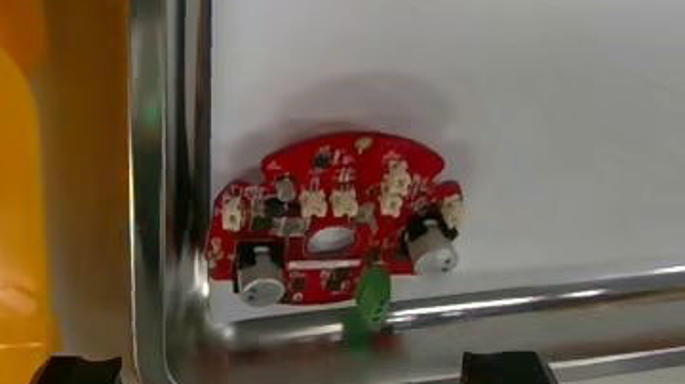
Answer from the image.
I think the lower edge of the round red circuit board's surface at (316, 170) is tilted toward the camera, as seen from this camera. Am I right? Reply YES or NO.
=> NO
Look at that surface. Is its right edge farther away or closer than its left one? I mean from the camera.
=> Farther away.
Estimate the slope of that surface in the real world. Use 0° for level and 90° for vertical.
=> 10 deg.
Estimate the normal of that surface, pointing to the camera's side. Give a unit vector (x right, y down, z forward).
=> [0.23, 0.72, -0.65]
